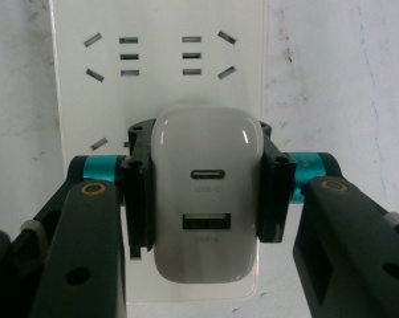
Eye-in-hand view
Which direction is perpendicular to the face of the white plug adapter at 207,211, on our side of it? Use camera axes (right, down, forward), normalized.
(0.08, 0.21, -0.98)
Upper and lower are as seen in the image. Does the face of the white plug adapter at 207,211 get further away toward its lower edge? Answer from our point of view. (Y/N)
Y
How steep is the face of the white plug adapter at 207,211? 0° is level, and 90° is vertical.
2 degrees
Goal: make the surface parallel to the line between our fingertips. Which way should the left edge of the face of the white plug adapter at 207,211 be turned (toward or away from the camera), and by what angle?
Turn it 1 degree toward the camera
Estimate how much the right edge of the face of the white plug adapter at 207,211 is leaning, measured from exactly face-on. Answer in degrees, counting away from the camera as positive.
7
